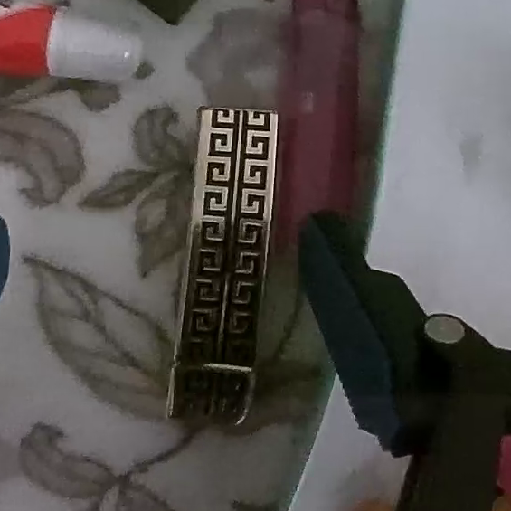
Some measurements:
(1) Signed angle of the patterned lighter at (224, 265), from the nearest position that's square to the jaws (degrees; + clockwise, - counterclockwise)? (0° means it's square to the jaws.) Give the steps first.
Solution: Ends: upper (238, 108); lower (205, 421)
Axis, lower to upper (right, down, forward): x=0.08, y=-1.00, z=0.02
Fingers: x=-0.17, y=-0.55, z=0.82
Result: 8
